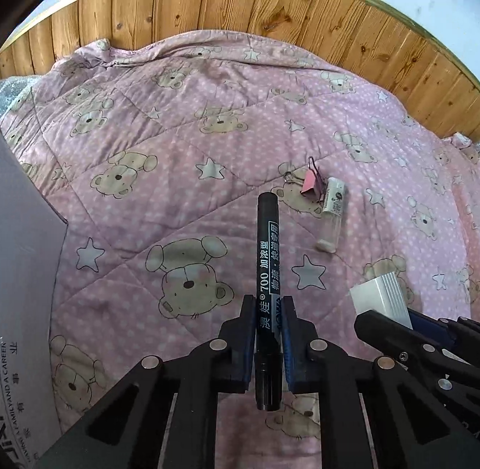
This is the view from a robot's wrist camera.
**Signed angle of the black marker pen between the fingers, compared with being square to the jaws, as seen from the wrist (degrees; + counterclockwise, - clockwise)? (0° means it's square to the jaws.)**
0

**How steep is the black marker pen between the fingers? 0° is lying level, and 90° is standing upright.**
0°

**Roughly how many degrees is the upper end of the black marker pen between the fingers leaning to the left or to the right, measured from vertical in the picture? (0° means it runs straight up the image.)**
0°

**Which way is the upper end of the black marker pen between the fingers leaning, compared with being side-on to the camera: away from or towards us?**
away

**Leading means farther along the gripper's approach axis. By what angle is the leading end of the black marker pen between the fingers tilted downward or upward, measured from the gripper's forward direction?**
50° up

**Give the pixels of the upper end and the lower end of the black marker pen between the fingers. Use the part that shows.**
[269, 192] and [268, 411]

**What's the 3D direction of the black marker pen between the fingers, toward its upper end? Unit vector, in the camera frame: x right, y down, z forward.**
x=0.06, y=-0.89, z=0.46

